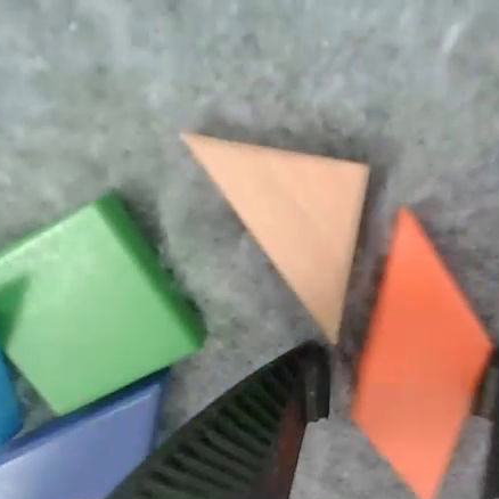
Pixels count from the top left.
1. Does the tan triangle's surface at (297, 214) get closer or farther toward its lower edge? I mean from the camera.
Farther.
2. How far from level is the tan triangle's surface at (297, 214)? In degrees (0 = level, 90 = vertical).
1 deg.
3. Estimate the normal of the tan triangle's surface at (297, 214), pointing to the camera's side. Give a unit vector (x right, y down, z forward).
[-0.18, 0.42, -0.89]
